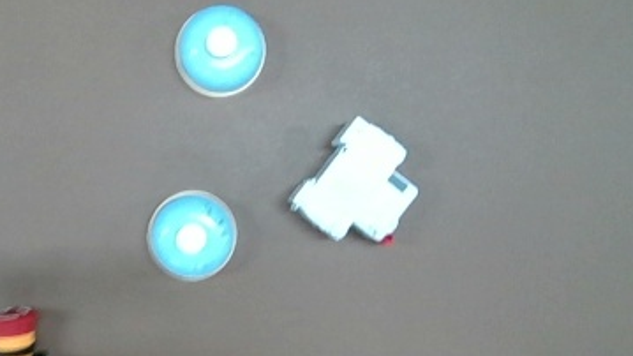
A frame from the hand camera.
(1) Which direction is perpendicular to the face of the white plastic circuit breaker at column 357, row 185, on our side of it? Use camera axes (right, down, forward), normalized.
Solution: (0.15, -0.01, -0.99)
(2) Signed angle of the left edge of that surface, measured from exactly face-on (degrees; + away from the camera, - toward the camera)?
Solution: -12
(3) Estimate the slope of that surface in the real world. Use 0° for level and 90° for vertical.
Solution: 1 degree
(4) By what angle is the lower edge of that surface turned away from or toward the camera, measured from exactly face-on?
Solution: 0 degrees
